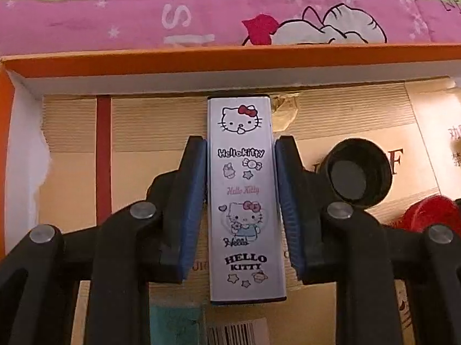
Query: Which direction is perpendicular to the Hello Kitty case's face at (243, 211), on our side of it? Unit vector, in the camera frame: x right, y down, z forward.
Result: (-0.01, -0.24, -0.97)
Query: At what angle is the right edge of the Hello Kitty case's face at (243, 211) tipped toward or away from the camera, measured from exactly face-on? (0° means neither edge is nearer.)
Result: Away from the camera by 2 degrees
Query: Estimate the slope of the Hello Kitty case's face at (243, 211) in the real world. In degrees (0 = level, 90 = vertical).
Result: 7 degrees
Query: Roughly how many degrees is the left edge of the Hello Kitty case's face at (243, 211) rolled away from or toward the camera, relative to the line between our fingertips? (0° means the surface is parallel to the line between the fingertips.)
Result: Toward the camera by 1 degree
